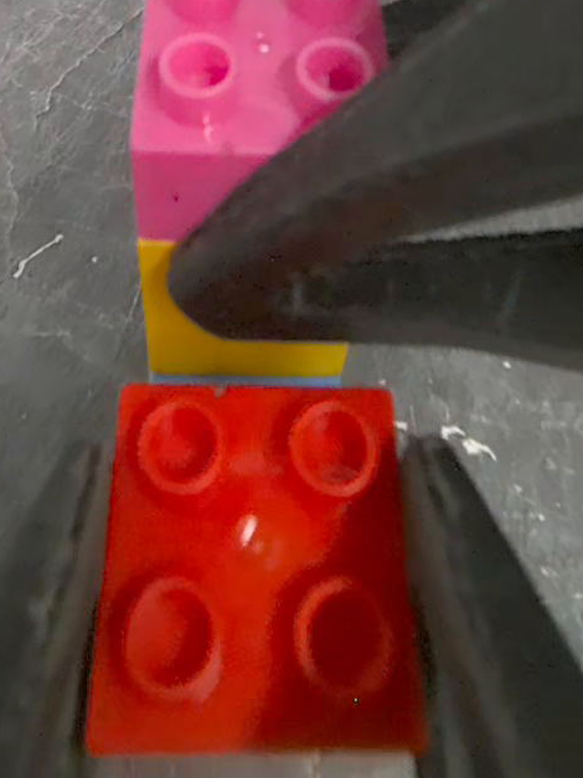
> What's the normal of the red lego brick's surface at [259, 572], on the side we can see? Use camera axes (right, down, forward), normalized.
(0.07, -0.28, -0.96)
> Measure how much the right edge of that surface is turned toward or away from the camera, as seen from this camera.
2 deg away from the camera.
